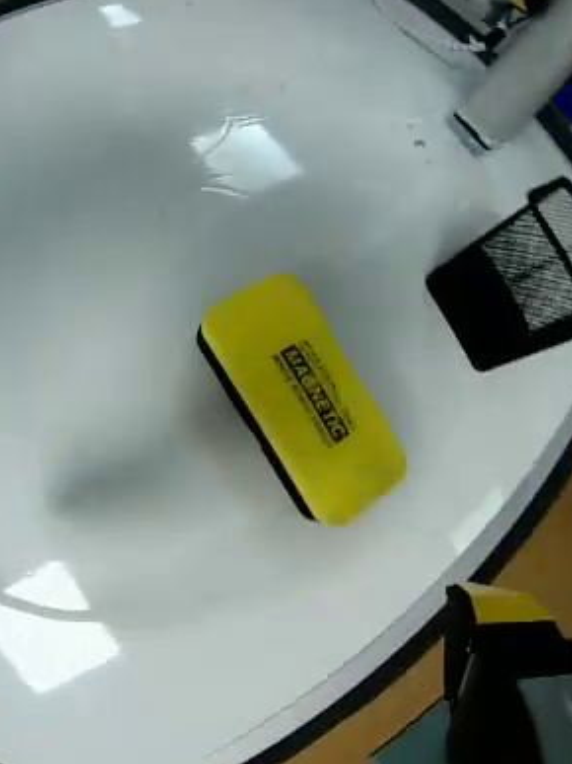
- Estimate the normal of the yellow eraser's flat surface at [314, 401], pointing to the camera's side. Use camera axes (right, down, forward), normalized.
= x=0.28, y=-0.20, z=-0.94
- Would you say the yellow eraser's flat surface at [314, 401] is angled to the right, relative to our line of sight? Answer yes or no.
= yes
